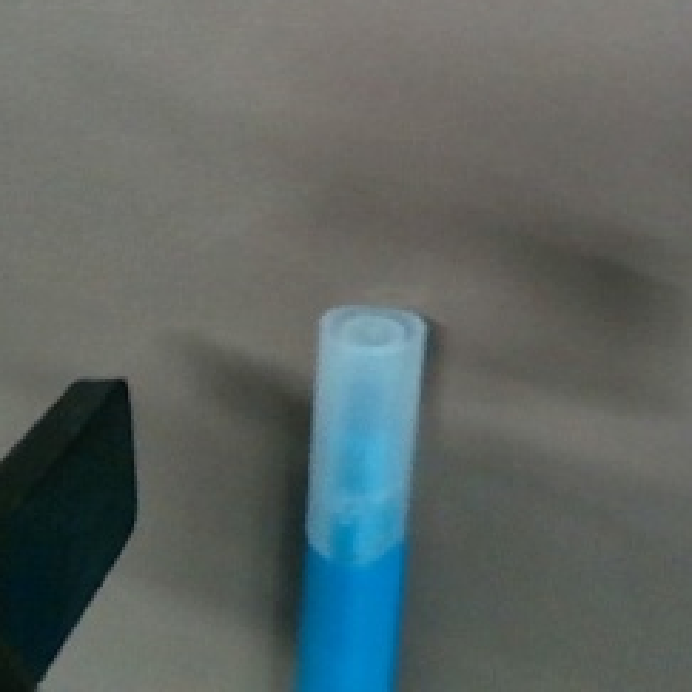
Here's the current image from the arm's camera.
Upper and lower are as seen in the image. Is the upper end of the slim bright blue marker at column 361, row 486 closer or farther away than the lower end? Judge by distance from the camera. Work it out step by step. Ends: upper column 374, row 305; lower column 347, row 690
Axis, lower to upper (right, down, forward): (0.04, -0.92, -0.40)
Result: closer
